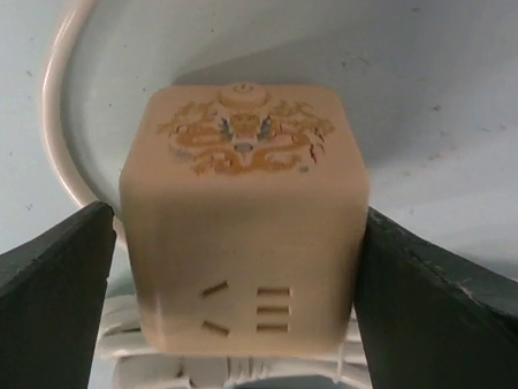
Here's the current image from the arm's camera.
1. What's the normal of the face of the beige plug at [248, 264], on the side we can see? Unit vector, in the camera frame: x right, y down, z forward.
[0.03, 0.53, -0.85]
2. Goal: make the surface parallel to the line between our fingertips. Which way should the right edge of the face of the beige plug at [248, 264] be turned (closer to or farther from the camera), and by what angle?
turn it farther from the camera by 2°
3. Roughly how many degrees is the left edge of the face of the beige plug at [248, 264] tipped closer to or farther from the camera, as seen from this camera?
0°
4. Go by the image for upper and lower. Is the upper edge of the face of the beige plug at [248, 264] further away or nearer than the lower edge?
nearer
